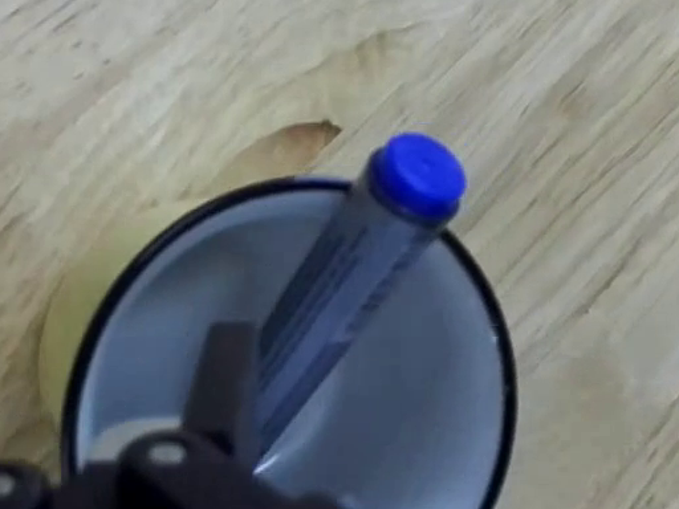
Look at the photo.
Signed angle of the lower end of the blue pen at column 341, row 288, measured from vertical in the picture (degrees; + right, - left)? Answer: -35
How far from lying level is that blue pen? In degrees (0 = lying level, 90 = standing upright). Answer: 41°.
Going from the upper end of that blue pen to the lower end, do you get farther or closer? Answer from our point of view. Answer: Farther.
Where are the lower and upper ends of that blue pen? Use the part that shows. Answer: column 240, row 435 and column 441, row 144
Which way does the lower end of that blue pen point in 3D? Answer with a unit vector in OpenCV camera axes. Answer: [-0.46, 0.68, 0.57]
